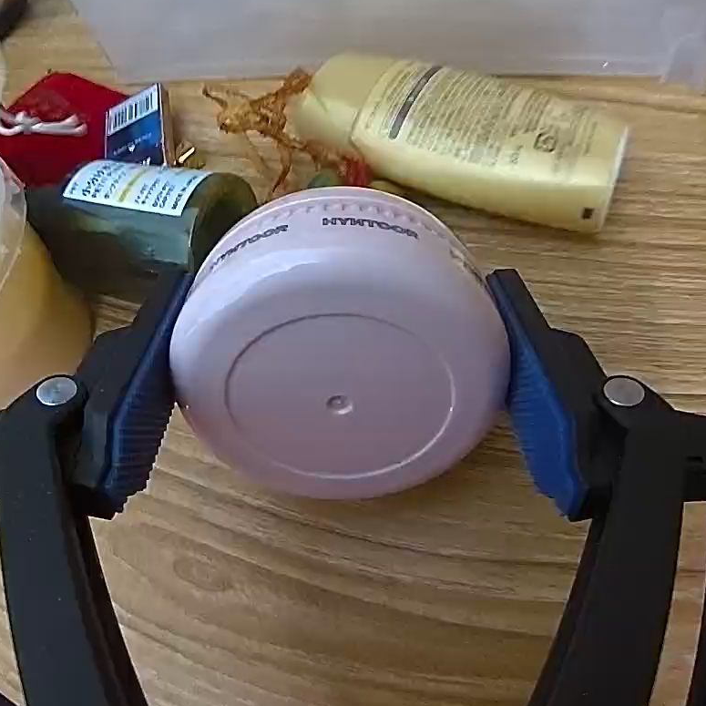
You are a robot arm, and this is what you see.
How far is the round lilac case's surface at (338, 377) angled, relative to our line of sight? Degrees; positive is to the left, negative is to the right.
0
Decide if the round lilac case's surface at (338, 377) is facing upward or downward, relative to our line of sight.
Down
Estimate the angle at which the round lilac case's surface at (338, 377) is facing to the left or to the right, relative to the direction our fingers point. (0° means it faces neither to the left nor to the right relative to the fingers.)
1 deg left
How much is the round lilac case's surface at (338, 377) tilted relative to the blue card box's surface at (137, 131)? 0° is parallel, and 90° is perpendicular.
54 deg
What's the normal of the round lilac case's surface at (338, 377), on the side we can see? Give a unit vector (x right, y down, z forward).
[0.02, 0.57, -0.82]
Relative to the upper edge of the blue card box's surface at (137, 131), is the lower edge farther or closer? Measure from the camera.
Closer
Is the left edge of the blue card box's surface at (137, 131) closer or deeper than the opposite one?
Deeper
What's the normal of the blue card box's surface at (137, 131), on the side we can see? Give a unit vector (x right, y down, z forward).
[-0.31, -0.28, -0.91]
